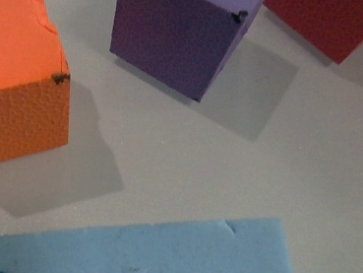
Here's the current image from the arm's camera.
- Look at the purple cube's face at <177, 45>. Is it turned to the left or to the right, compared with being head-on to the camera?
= To the left
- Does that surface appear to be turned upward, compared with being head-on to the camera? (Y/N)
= N
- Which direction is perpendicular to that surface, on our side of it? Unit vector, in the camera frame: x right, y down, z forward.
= (-0.44, 0.73, -0.52)
